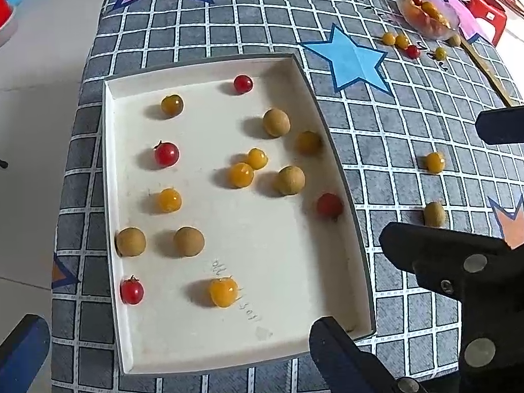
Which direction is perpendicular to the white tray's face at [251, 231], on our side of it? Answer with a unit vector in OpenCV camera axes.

[0.14, -0.36, -0.92]

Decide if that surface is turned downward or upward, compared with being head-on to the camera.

Up

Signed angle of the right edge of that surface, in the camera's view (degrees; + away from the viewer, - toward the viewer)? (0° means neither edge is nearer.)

7

